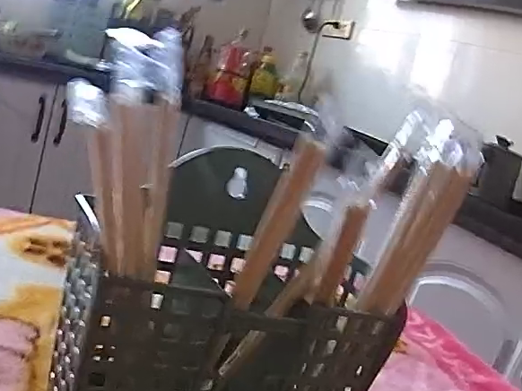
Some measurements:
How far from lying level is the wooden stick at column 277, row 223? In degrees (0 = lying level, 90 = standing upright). 69°.
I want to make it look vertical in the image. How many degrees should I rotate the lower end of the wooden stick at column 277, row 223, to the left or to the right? Turn it 25° right.
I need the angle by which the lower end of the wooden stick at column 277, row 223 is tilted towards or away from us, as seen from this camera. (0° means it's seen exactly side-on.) 31° away.
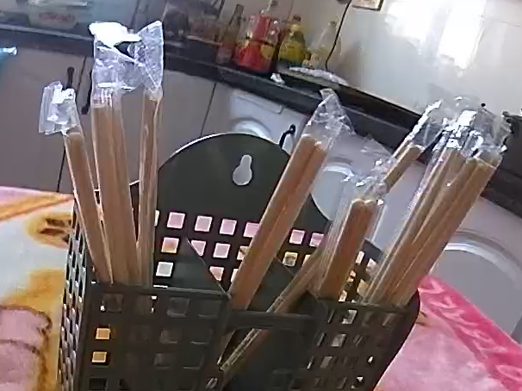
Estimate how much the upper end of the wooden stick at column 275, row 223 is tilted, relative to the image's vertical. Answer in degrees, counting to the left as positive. -27
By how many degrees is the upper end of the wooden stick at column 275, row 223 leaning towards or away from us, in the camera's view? 39° towards.
